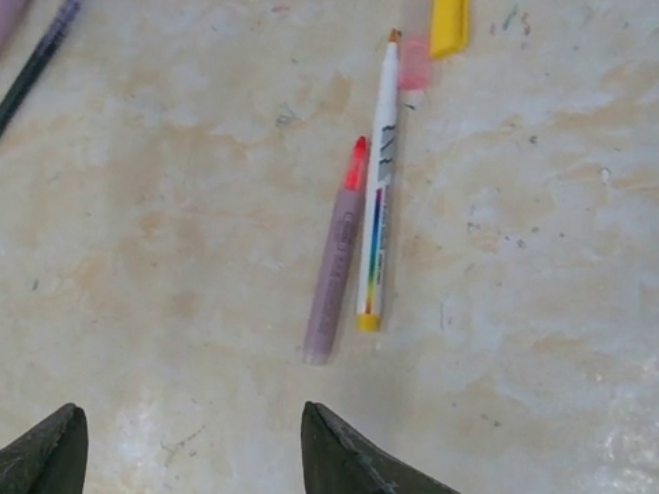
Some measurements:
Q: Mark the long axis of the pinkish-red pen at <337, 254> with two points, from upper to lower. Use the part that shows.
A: <363, 137> and <313, 365>
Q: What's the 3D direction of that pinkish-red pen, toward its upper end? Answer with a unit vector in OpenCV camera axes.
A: (0.20, -0.98, 0.07)
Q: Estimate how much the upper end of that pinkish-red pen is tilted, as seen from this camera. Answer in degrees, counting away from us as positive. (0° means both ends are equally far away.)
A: 4
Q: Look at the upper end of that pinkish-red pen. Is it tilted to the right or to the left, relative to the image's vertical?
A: To the right.
